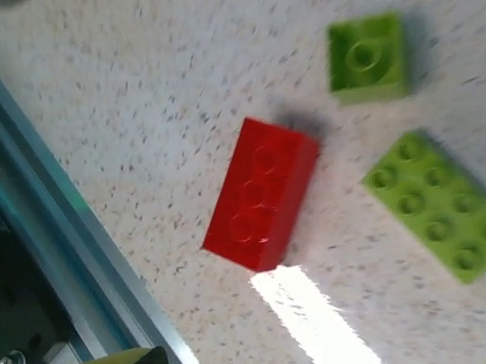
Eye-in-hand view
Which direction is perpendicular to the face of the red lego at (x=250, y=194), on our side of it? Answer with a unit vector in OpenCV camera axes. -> (-0.46, -0.09, -0.88)
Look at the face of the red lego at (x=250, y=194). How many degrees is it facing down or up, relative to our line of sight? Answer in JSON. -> {"direction": "up", "degrees": 4}
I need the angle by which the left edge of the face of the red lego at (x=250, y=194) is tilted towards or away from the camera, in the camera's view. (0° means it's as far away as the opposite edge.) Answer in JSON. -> {"direction": "away", "degrees": 27}
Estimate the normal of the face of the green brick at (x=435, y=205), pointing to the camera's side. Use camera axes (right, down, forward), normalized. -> (-0.48, -0.13, -0.87)
